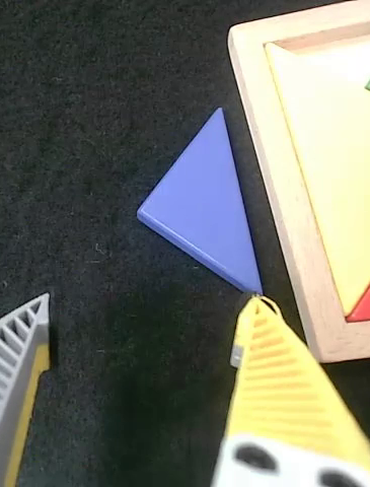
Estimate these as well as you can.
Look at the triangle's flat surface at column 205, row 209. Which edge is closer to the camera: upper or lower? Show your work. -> Normal (right, down, forward): (0.08, -0.28, -0.96)
Result: lower
